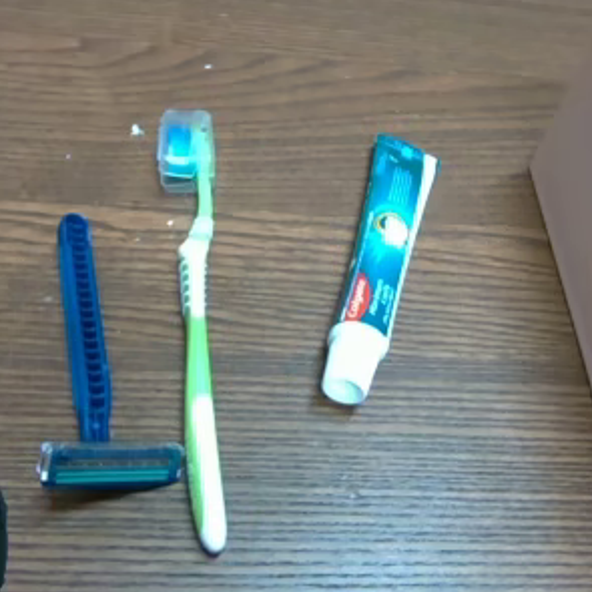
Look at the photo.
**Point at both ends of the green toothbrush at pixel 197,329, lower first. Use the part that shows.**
205,556 and 190,111

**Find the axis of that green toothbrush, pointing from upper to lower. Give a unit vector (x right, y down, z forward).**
x=0.12, y=0.81, z=-0.58

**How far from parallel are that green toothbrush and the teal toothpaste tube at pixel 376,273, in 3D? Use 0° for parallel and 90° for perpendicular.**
22°

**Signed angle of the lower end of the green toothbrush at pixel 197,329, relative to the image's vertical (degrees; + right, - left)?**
2

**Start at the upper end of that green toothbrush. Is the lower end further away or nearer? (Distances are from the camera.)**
Nearer

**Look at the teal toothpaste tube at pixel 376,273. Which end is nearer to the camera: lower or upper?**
The lower end

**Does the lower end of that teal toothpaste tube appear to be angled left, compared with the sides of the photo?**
Yes

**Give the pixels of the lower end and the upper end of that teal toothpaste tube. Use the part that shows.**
343,404 and 409,141

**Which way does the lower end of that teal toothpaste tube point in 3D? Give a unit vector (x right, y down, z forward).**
x=-0.26, y=0.73, z=-0.64

